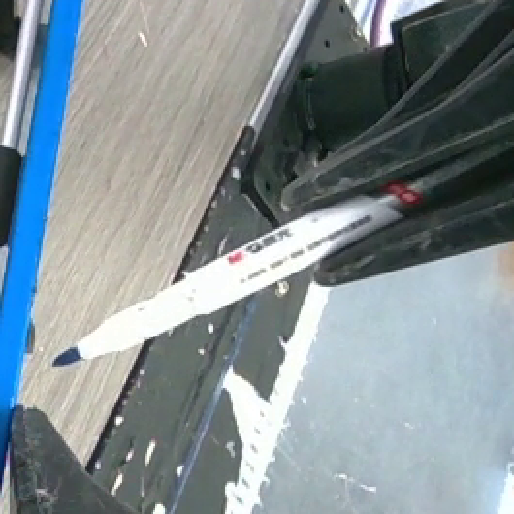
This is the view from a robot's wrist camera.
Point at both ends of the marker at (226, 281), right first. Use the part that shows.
(419, 189) and (54, 363)
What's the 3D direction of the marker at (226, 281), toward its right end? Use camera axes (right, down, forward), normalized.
(0.89, -0.44, 0.12)
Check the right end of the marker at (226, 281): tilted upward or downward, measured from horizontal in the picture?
up
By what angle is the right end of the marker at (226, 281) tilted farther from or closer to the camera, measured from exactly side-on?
5 degrees farther
